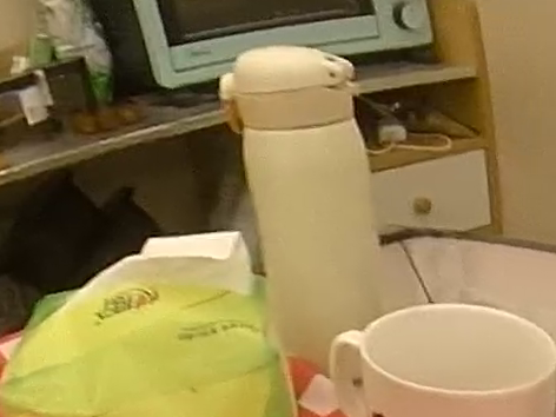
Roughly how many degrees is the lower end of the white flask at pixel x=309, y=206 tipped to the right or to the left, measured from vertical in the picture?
Right by 9°
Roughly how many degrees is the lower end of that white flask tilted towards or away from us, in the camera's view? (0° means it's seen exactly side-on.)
Away by 12°
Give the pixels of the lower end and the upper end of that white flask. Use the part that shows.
x=331, y=369 and x=278, y=45
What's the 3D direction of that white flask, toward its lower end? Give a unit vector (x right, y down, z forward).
[0.14, 0.97, 0.20]
